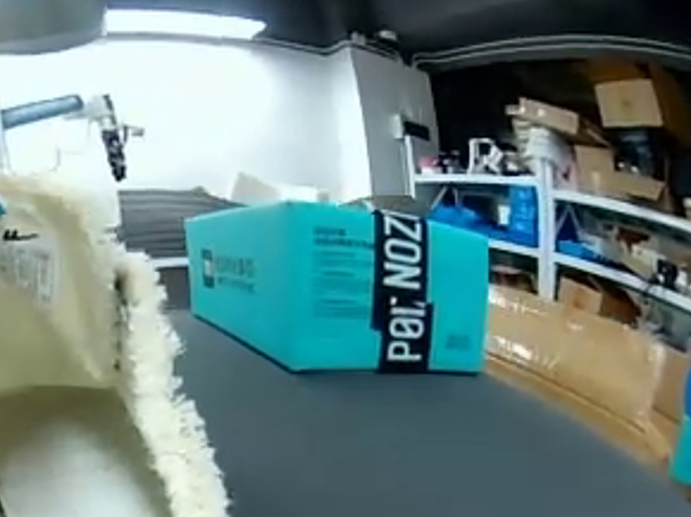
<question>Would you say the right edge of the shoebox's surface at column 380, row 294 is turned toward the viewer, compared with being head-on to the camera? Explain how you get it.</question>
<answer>Normal (right, down, forward): [0.50, 0.06, -0.86]
Result: No.</answer>
